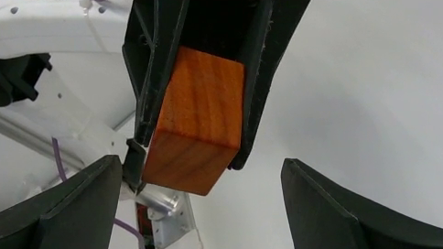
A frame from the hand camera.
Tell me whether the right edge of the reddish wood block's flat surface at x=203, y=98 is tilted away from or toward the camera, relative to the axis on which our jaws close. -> away
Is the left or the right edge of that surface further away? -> right
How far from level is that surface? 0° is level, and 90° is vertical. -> 53°
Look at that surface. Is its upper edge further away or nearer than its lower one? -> further away
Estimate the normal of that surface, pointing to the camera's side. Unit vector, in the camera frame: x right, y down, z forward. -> x=0.28, y=-0.50, z=-0.82
